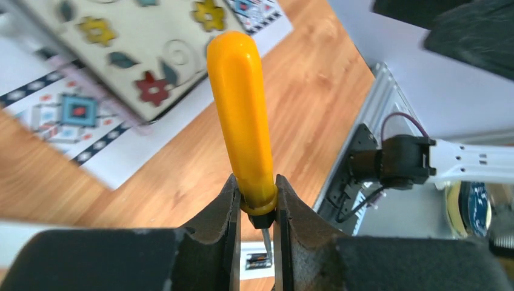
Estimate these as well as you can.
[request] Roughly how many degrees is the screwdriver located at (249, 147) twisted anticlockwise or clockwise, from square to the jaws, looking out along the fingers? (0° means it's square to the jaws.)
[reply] anticlockwise by 7°
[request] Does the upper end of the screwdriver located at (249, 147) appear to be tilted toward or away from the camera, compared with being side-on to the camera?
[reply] toward the camera
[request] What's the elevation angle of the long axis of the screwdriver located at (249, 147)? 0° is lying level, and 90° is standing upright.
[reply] 35°
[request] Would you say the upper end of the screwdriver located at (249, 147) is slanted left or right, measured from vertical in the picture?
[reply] left
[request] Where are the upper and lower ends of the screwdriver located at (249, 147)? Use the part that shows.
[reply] (228, 31) and (269, 261)
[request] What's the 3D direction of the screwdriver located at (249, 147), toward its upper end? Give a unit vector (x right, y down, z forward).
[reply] (-0.11, -0.73, -0.67)
